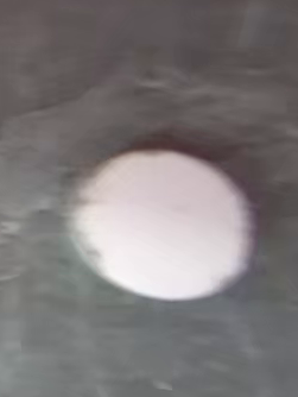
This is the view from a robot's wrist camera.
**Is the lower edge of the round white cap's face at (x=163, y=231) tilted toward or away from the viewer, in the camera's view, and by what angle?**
0 deg

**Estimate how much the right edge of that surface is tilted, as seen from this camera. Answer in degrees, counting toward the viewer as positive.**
-10

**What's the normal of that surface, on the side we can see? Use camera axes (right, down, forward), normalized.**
[0.16, -0.02, -0.99]

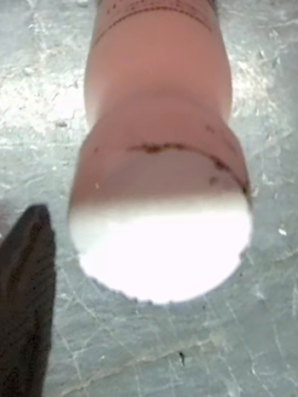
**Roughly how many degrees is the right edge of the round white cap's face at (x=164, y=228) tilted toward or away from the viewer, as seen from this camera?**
1 deg away from the viewer

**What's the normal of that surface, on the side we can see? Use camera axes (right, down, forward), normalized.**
[-0.01, 0.66, -0.75]

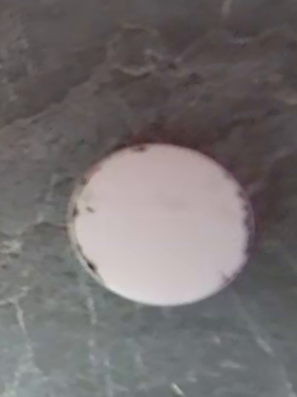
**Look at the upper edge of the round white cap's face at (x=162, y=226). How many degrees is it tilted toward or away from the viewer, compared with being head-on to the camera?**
3 deg toward the viewer

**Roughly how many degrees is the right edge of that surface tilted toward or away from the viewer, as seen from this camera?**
5 deg away from the viewer

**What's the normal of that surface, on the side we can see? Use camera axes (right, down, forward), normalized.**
[0.07, 0.03, -1.00]

